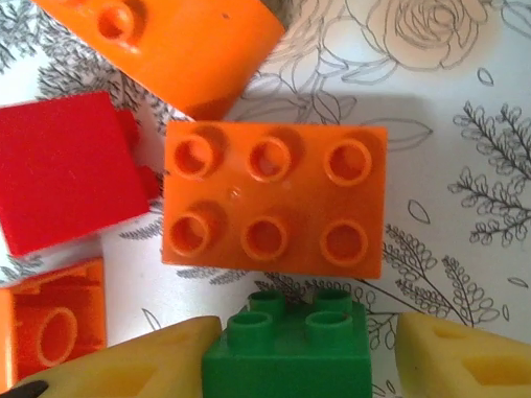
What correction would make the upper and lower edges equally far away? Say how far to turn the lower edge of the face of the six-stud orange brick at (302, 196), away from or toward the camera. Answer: Turn it 3° toward the camera
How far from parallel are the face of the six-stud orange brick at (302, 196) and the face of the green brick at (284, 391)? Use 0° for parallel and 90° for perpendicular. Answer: 1°
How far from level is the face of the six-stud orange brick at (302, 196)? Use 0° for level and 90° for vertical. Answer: 1°
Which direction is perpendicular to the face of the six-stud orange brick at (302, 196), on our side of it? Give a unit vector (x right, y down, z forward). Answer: [-0.19, 0.05, -0.98]
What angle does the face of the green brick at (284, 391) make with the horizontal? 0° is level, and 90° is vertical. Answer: 2°
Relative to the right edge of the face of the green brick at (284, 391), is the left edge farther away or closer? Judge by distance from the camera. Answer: Farther away
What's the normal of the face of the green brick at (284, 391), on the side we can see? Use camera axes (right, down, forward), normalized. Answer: [-0.18, 0.04, -0.98]
